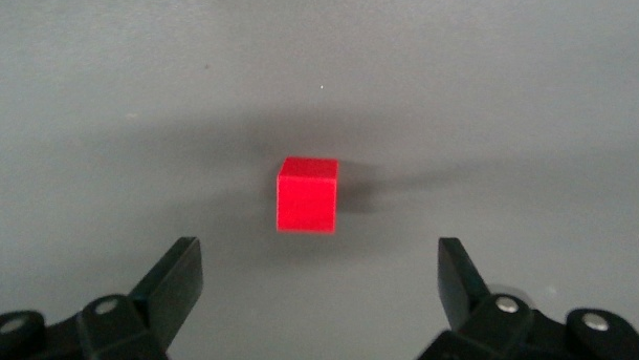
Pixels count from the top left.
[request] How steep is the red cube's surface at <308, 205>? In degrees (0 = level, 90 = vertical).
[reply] 2°.
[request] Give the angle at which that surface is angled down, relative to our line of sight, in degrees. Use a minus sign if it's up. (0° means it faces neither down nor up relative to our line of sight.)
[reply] 25
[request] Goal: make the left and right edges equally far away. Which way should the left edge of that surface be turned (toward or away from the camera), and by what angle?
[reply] Turn it toward the camera by 7°.
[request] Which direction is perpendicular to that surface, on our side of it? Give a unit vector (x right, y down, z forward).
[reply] [-0.08, 0.36, -0.93]
